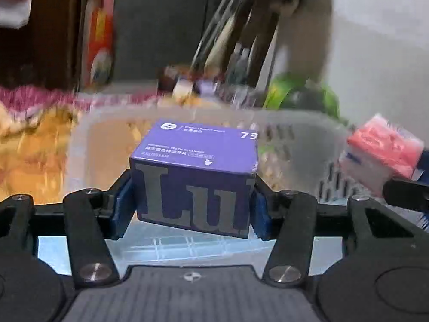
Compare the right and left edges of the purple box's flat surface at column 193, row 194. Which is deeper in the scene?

left

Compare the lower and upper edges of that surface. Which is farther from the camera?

lower

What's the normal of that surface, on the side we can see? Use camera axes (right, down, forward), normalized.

(-0.12, 0.40, -0.91)

